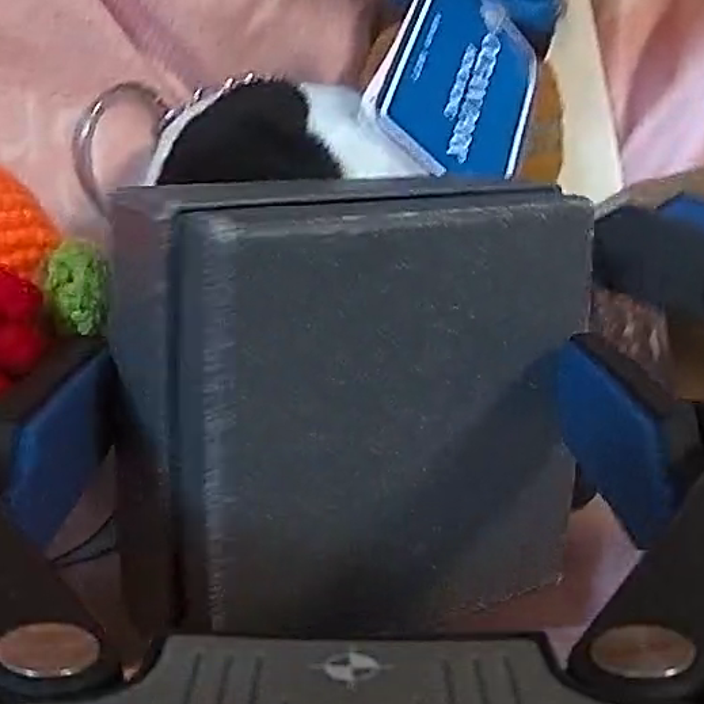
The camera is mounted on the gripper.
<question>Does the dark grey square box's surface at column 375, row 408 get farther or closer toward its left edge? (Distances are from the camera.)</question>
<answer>Closer</answer>
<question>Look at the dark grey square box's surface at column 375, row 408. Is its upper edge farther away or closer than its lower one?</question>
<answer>Closer</answer>
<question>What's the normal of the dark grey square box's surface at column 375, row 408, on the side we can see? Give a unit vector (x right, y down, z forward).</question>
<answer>x=0.43, y=0.22, z=-0.88</answer>
